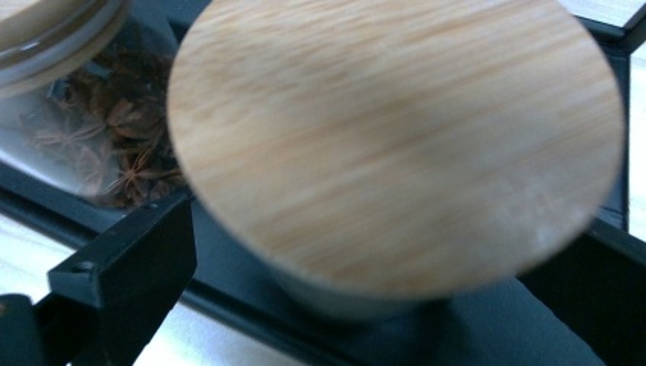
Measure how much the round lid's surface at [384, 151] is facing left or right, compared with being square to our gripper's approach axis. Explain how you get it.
Normal (right, down, forward): [-0.02, -0.37, -0.93]
Fingers: [-0.01, -0.31, 0.95]
Result: Left by 2 degrees.

